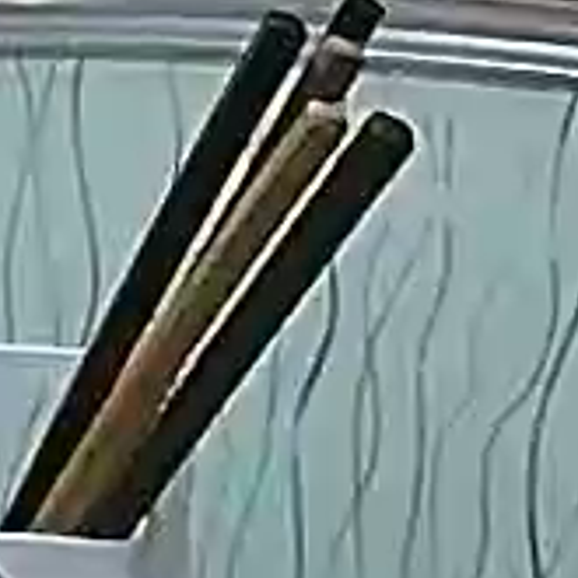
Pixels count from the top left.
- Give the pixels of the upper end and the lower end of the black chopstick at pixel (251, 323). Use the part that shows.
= (400, 116) and (107, 534)
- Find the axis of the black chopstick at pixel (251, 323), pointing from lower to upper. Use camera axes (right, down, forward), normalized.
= [0.47, -0.70, -0.53]
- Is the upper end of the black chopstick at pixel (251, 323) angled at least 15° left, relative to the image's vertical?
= No
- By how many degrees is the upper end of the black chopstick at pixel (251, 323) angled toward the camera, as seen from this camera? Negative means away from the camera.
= 34
